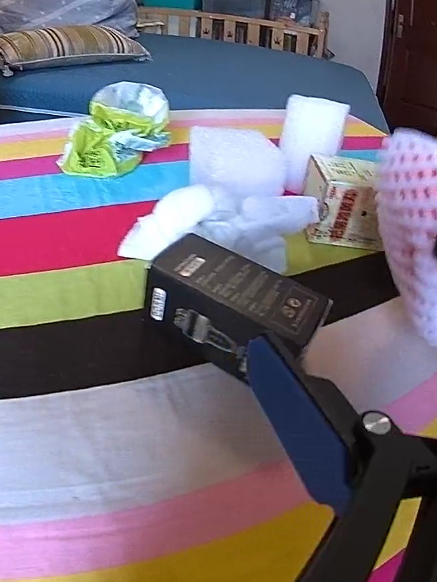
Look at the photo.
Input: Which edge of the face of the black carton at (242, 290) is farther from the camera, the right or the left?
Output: The right edge.
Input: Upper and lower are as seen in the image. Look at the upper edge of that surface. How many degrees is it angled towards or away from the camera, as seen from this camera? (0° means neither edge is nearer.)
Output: Away from the camera by 49°.
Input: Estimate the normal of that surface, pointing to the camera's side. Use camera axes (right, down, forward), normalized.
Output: x=0.16, y=-0.74, z=-0.65
